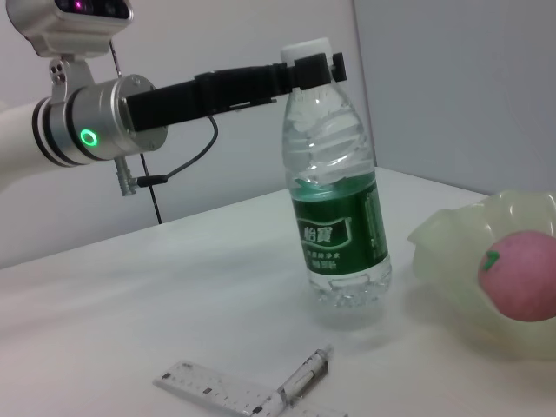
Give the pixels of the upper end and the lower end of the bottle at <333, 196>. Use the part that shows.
<313, 84> and <353, 306>
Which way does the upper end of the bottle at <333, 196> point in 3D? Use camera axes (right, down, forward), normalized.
[-0.20, -0.95, -0.24]
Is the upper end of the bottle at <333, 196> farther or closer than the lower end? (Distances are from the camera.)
closer
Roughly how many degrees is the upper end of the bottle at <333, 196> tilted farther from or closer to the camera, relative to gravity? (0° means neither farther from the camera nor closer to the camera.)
3 degrees farther
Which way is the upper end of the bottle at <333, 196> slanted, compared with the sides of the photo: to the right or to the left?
left
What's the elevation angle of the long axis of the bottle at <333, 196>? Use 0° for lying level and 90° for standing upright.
86 degrees
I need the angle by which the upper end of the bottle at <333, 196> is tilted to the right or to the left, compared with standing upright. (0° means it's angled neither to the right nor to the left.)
2 degrees left
